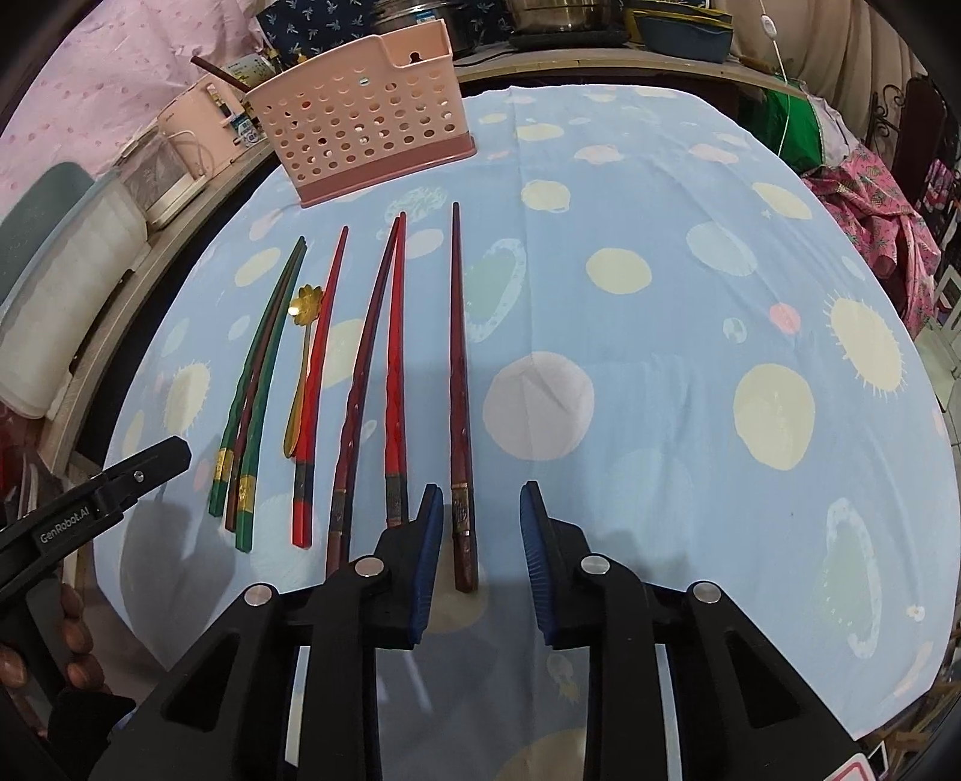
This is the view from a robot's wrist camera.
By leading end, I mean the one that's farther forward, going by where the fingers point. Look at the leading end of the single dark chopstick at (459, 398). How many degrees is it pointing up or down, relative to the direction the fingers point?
45 degrees up
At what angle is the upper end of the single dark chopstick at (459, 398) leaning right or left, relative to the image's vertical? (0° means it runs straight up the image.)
1 degree left
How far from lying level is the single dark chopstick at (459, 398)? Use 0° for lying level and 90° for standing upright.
0 degrees
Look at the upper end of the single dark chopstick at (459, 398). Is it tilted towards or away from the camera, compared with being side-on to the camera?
Away
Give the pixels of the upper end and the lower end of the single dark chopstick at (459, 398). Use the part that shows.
(456, 202) and (466, 593)
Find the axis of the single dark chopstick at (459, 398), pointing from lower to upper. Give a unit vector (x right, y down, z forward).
(-0.05, -0.85, 0.53)
